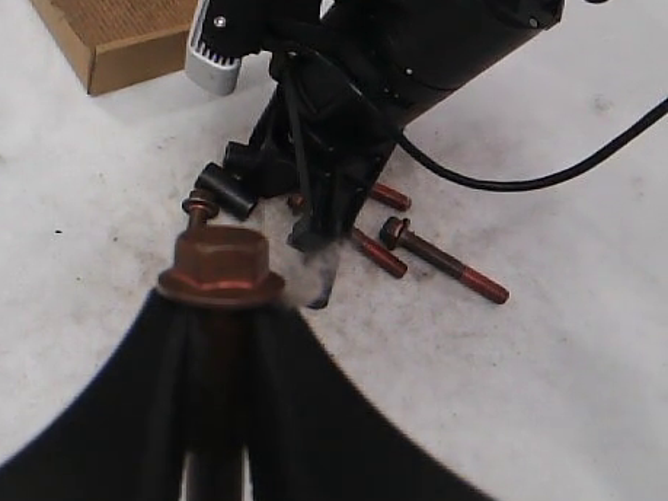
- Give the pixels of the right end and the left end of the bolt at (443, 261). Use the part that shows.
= (507, 300) and (383, 225)
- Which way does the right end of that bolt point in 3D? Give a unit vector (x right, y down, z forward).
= x=0.84, y=0.52, z=0.15
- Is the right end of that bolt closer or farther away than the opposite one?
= Farther away.
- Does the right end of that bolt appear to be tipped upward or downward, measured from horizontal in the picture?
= Downward.
